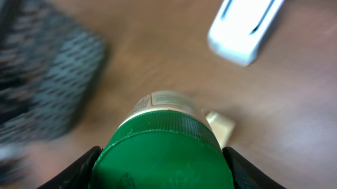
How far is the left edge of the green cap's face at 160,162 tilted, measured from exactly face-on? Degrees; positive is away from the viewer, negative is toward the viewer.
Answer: 4
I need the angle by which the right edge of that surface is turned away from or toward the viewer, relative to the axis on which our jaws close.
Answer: toward the viewer by 1 degree
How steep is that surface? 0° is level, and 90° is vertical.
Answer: 34 degrees
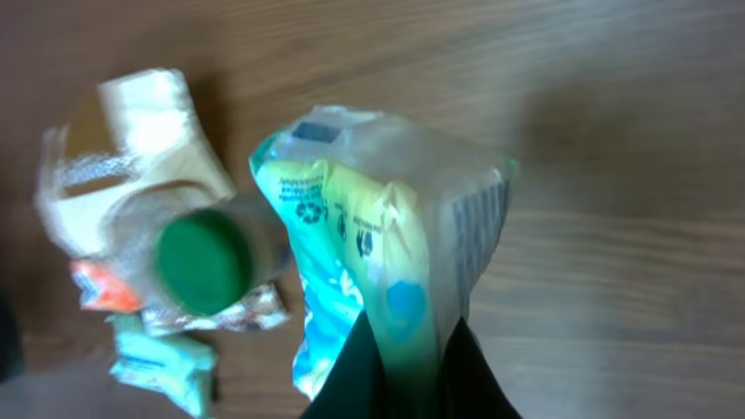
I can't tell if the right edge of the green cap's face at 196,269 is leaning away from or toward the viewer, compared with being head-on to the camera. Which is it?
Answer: toward the viewer
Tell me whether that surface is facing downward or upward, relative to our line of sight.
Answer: downward
